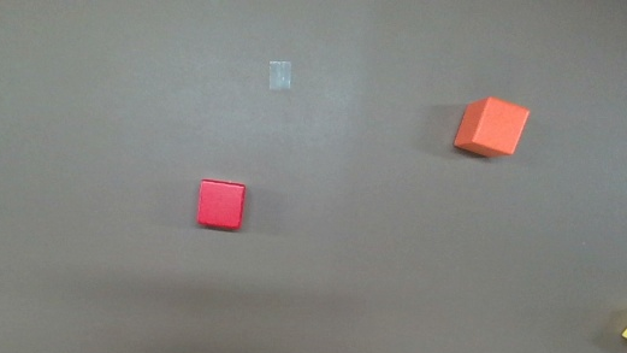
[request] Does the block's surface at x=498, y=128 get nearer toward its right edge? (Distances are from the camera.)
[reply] no
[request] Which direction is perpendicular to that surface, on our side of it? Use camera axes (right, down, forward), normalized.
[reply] x=0.15, y=0.02, z=-0.99
